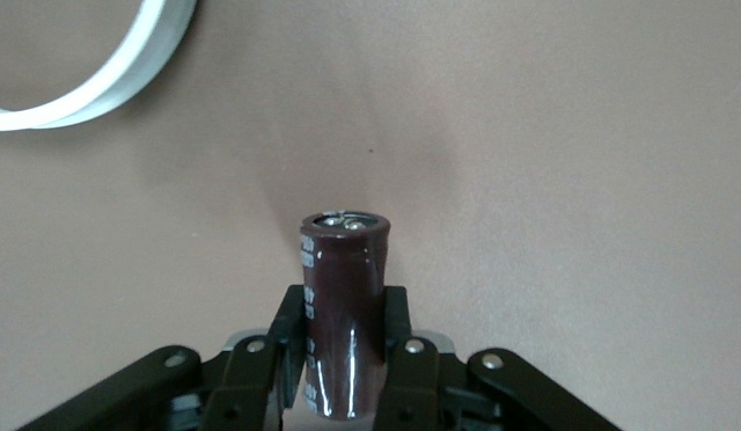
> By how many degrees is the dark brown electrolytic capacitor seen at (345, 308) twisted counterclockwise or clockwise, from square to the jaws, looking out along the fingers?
0 degrees
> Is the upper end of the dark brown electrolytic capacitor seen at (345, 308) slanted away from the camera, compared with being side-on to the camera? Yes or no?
no
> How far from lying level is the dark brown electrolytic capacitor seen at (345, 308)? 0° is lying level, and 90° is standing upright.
0 degrees
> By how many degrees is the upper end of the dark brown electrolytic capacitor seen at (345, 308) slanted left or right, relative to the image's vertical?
1 degree left
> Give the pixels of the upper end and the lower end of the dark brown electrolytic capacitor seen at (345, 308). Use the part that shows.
(343, 211) and (347, 419)
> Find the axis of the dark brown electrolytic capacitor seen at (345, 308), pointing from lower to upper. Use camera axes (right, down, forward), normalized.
(-0.01, -0.98, -0.22)
